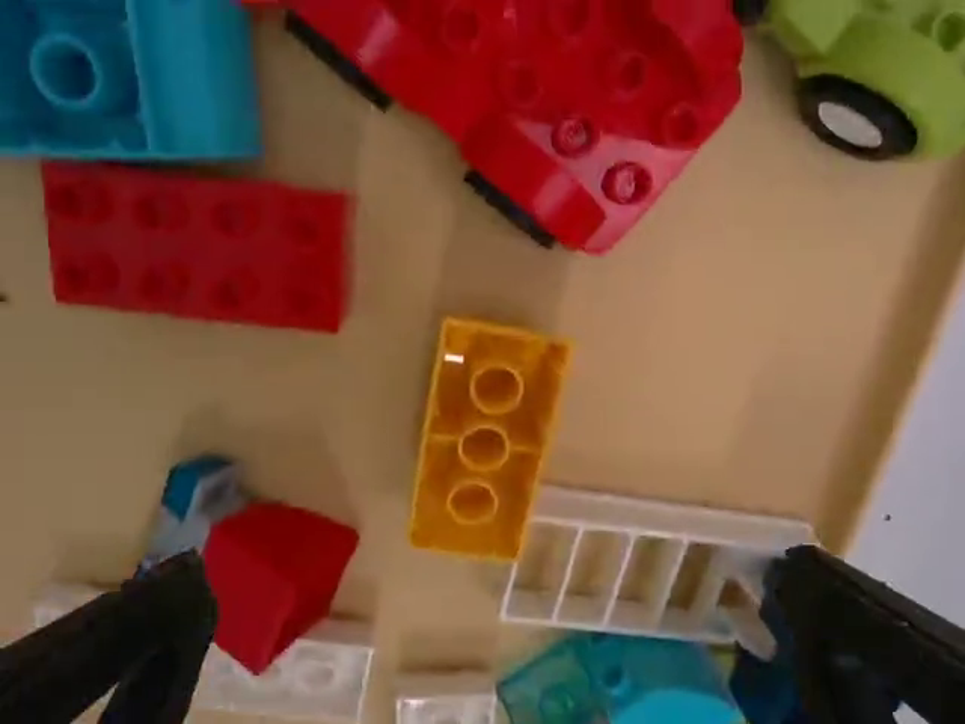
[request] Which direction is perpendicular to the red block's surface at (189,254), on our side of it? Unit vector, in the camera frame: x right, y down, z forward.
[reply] x=0.05, y=0.33, z=-0.94
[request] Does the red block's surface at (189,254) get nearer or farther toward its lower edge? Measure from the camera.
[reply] farther
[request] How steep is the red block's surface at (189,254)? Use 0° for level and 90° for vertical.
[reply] 1 degree
